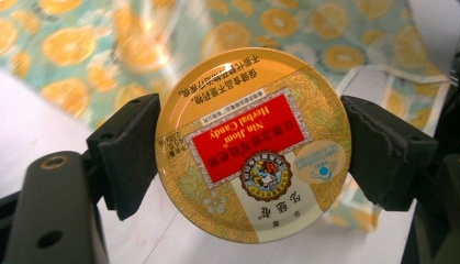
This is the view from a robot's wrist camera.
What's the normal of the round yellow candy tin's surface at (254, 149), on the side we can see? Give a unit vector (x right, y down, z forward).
(-0.01, 0.02, -1.00)
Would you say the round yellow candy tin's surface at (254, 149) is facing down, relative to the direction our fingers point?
no
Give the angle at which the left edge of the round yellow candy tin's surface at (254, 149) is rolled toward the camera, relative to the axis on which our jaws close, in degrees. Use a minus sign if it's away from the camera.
0
